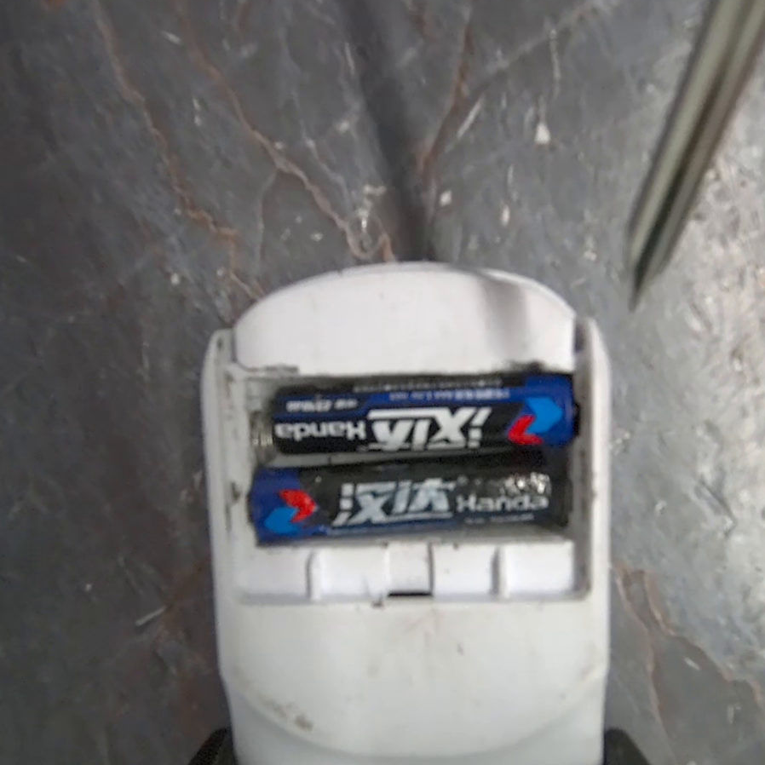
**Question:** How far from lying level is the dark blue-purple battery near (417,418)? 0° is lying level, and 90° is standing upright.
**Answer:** 2 deg

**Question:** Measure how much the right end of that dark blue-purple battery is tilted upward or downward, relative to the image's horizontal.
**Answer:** 2 deg up

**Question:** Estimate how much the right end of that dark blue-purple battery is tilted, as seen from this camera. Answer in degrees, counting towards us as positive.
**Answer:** 2

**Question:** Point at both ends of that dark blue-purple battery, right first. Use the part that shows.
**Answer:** (576,412) and (259,425)

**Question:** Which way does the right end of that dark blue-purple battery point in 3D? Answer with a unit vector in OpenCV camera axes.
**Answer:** (1.00, -0.04, -0.09)

